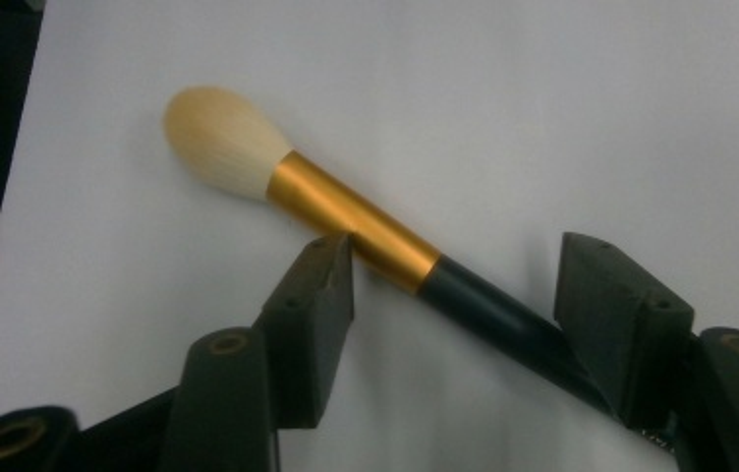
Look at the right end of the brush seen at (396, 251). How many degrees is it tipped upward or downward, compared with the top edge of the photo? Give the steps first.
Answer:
Ends: right (618, 396); left (169, 102)
Result: Downward by 33°
